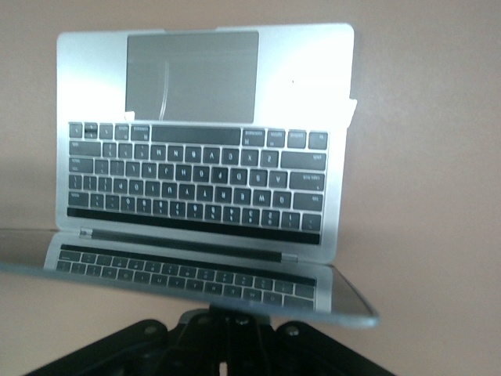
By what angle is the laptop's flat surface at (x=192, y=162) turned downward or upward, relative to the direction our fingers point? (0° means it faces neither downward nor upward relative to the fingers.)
3° up

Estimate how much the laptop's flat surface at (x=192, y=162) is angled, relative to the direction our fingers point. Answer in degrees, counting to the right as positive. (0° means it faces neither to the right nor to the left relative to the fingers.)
-12

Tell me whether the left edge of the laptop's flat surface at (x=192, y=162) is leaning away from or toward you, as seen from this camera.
Away

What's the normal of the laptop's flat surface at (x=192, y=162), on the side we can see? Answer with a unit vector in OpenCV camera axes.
x=-0.21, y=0.06, z=-0.98

